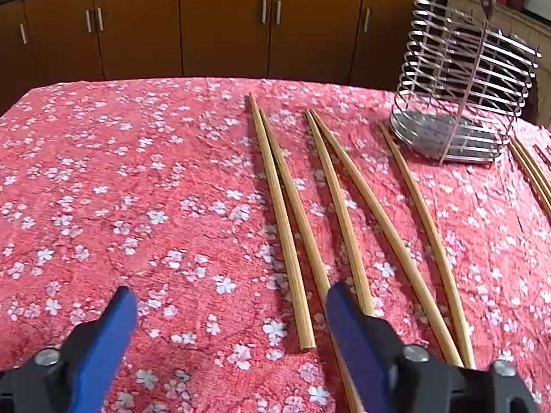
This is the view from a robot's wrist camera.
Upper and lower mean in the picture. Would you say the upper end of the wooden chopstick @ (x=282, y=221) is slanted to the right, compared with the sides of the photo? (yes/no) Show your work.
Ends: upper (x=250, y=93); lower (x=309, y=350)
Result: no
